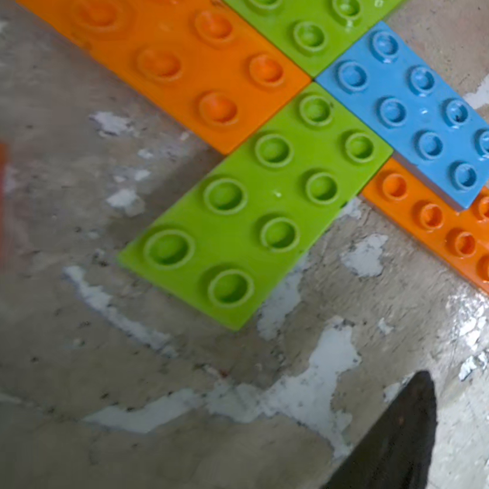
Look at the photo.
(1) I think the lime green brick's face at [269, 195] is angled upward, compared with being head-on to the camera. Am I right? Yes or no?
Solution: yes
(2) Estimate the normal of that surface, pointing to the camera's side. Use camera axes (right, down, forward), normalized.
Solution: [-0.10, -0.09, -0.99]
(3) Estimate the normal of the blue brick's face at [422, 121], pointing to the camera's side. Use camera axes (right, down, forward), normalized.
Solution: [-0.07, -0.07, -1.00]
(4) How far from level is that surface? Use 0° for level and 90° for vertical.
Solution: 1°
